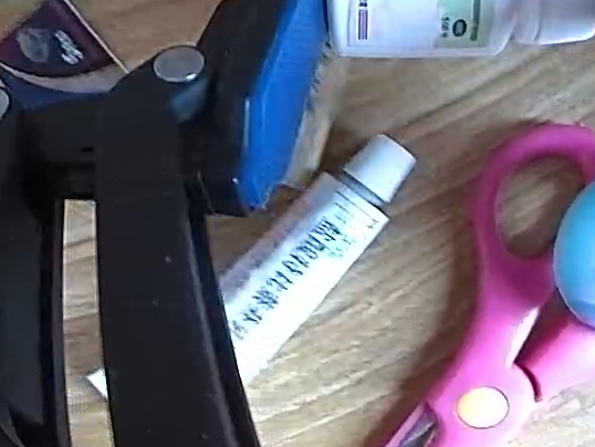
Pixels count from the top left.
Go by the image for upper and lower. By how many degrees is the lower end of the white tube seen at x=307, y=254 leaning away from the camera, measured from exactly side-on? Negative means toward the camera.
6
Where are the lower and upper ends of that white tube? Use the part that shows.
x=213, y=357 and x=397, y=144
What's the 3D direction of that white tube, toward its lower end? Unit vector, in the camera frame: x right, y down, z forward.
[-0.63, 0.78, 0.07]
